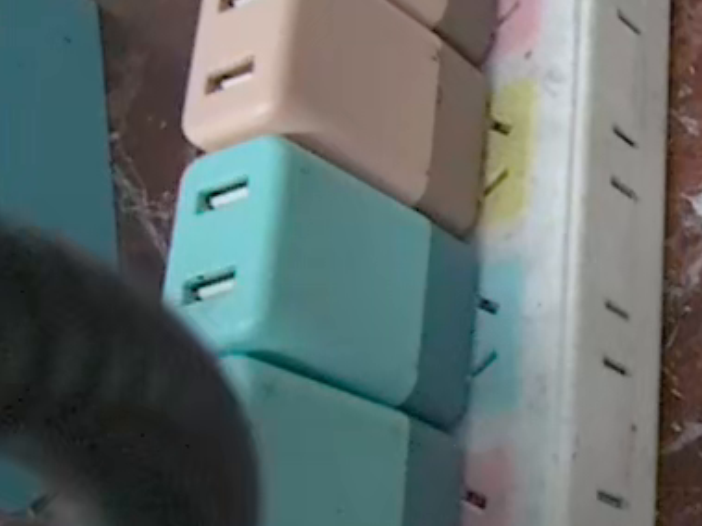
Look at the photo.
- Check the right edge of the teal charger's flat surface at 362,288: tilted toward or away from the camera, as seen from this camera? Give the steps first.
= Normal (right, down, forward): x=0.67, y=-0.26, z=-0.70
Result: Away from the camera.
